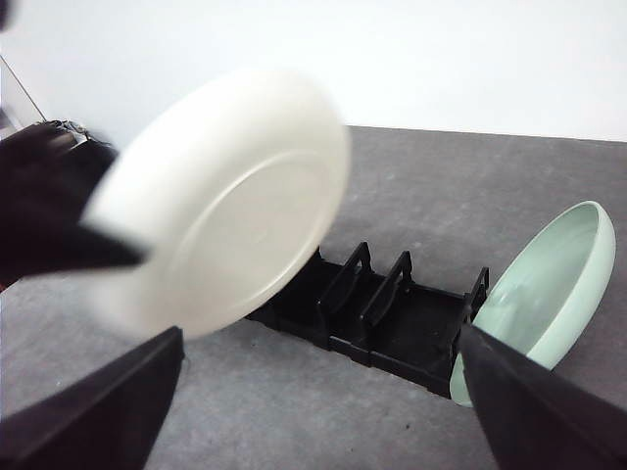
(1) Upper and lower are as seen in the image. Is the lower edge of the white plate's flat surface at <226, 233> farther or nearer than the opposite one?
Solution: Farther
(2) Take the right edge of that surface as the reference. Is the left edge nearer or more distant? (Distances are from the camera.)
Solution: Nearer
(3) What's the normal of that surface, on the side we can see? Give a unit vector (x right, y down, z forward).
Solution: (0.69, 0.45, -0.57)
